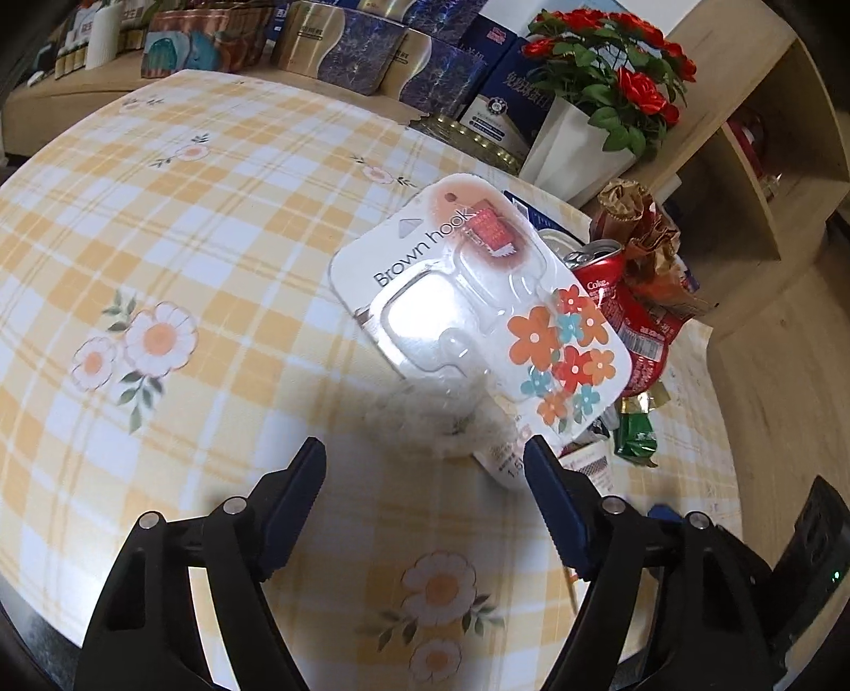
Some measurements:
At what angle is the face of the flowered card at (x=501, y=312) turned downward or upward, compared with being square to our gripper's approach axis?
15° up.
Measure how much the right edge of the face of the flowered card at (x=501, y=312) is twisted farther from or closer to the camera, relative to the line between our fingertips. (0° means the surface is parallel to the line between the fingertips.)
1° farther.
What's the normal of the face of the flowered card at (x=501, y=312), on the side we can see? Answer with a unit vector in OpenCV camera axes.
[0.03, -0.01, -1.00]
